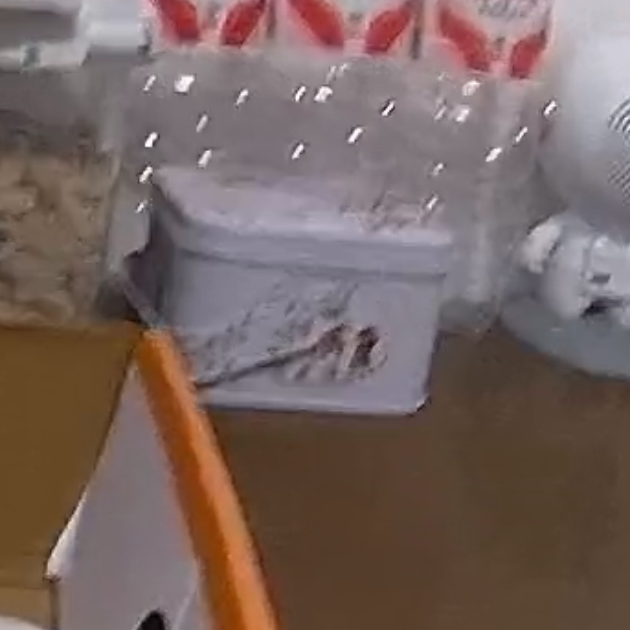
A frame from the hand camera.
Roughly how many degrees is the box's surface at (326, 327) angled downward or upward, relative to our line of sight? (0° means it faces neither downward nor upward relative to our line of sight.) Downward by 21 degrees.
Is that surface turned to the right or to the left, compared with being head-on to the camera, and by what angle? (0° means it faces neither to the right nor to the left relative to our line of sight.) To the right by 24 degrees.
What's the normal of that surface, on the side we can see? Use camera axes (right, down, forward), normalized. (0.38, 0.31, -0.87)
